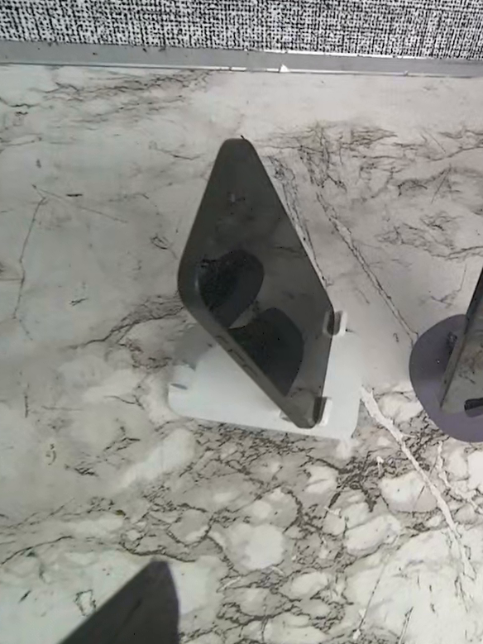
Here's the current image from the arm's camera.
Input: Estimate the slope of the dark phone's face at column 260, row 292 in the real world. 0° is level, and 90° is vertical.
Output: 68°
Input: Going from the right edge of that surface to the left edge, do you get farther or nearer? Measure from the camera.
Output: Nearer
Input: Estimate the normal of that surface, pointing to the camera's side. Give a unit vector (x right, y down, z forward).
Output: [0.90, 0.04, -0.44]
